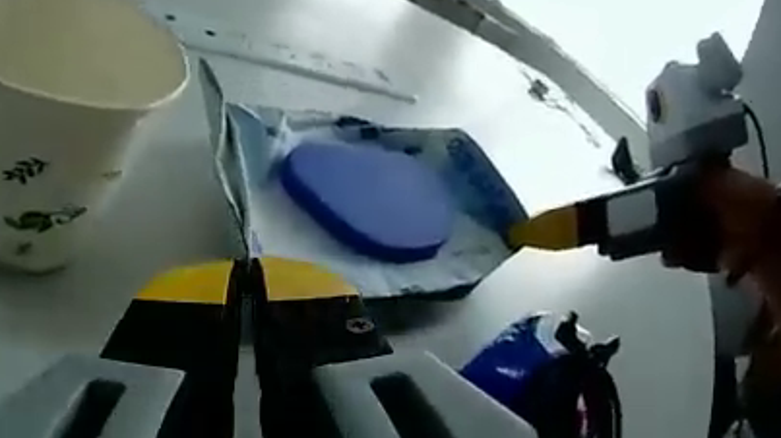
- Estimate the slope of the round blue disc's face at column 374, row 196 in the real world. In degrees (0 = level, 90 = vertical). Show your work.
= Normal (right, down, forward): (0.54, -0.63, -0.56)
Up: (0.57, -0.63, -0.52)
Result: 2 degrees
